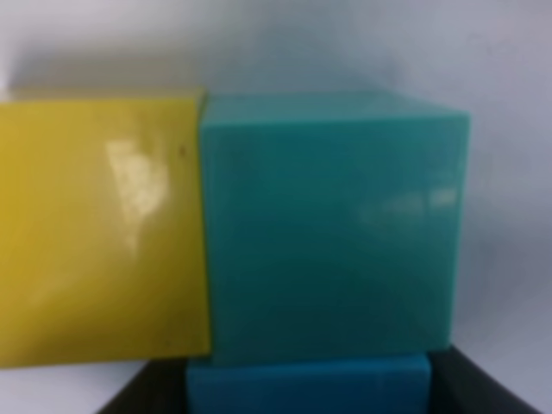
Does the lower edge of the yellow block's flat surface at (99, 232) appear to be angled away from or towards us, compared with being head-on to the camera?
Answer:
away from us
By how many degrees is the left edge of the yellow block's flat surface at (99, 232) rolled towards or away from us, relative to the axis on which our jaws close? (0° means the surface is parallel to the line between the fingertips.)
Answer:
towards us by 2°
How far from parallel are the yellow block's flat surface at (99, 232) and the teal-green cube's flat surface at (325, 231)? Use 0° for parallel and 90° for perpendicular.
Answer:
2°
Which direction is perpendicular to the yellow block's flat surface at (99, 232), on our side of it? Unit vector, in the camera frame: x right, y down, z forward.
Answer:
(0.07, 0.29, -0.96)
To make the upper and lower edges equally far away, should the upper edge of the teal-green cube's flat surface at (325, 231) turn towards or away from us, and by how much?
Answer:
turn it away from us by 21°
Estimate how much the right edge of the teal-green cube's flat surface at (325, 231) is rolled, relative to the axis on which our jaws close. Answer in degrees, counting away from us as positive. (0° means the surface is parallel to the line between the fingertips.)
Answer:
2
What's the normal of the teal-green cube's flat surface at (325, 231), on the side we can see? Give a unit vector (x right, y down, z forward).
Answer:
(0.07, 0.31, -0.95)
